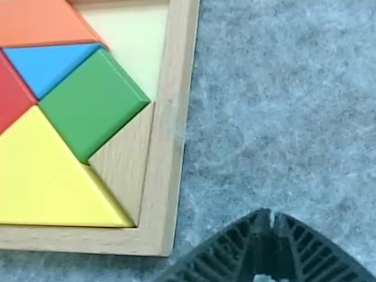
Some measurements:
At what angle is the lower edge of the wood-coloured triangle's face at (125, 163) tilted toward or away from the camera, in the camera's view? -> 15° toward
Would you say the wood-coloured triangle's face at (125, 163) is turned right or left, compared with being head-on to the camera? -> Left
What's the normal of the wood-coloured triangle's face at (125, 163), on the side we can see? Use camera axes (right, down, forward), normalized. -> [-0.40, -0.26, -0.88]
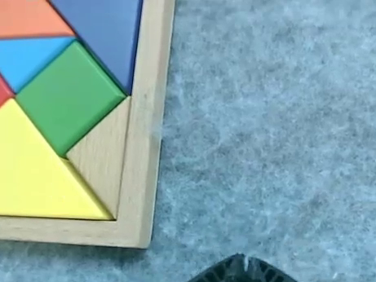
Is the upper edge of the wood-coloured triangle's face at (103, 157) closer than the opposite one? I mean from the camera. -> No
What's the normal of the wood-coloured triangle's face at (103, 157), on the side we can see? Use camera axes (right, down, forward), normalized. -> [-0.34, -0.28, -0.90]
